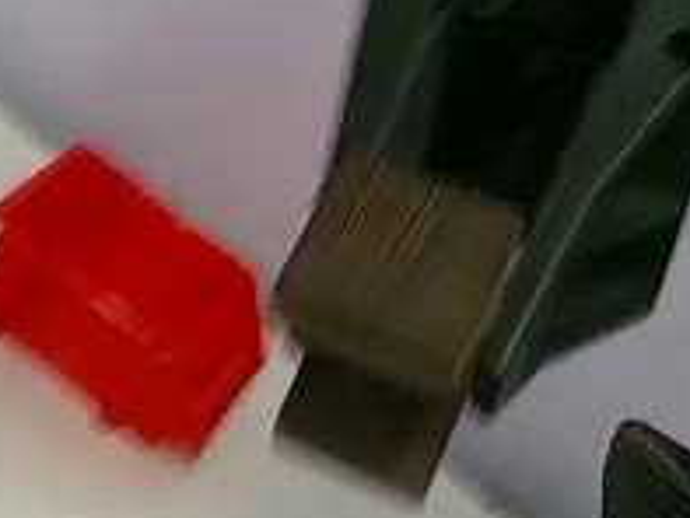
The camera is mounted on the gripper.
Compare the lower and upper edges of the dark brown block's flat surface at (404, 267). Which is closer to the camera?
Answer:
The lower edge.
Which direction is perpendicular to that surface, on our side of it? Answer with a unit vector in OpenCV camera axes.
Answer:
(-0.01, -0.56, -0.83)
